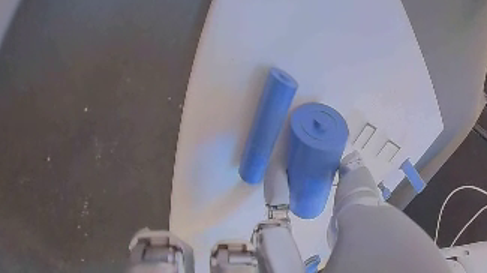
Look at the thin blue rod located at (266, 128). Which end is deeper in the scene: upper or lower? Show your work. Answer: Ends: lower (248, 183); upper (286, 73)
Axis, upper to lower (right, down, forward): (-0.28, 0.82, 0.50)
Result: The lower end.
